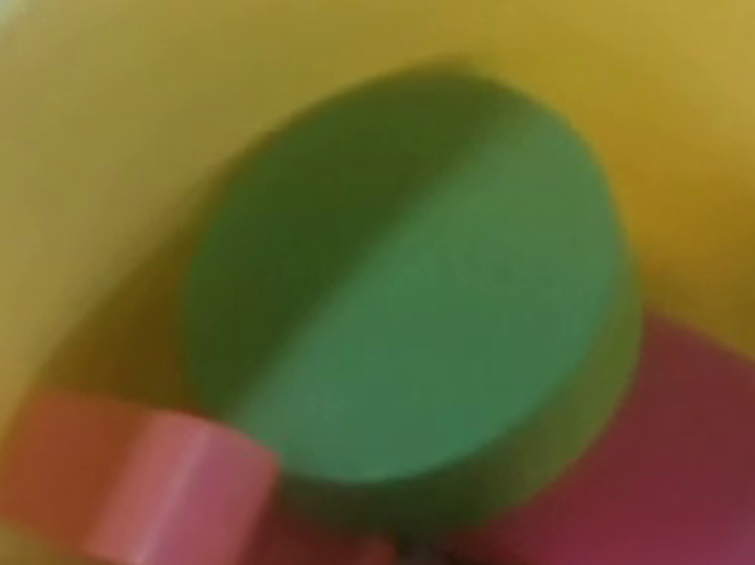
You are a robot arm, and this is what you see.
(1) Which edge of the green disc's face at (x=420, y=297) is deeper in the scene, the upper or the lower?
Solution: upper
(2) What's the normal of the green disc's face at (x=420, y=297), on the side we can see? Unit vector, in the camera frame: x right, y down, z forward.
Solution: [-0.01, -0.31, -0.95]
